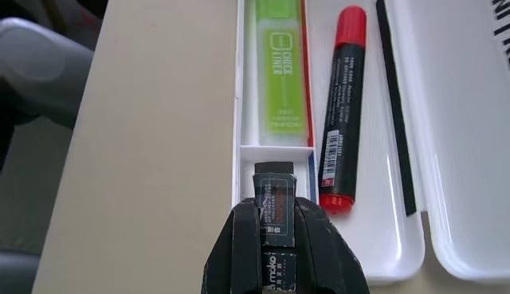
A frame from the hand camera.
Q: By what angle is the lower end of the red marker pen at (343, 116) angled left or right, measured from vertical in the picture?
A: 5° left
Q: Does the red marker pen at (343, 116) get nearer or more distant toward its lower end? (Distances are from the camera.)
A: nearer
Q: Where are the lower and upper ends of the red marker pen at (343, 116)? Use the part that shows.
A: (334, 213) and (353, 6)
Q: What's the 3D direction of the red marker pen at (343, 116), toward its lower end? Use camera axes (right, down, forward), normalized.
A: x=-0.17, y=0.89, z=-0.43
